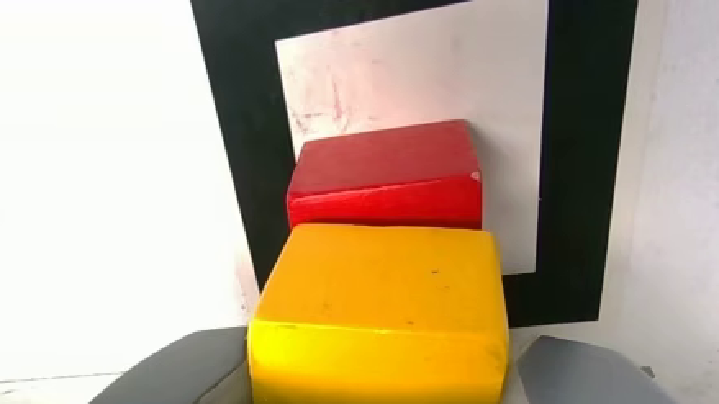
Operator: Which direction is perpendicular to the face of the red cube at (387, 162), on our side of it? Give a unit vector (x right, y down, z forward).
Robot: (-0.12, -0.92, -0.37)
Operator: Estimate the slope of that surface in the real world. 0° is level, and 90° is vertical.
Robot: 90 degrees
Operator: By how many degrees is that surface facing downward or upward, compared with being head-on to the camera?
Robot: 71 degrees up
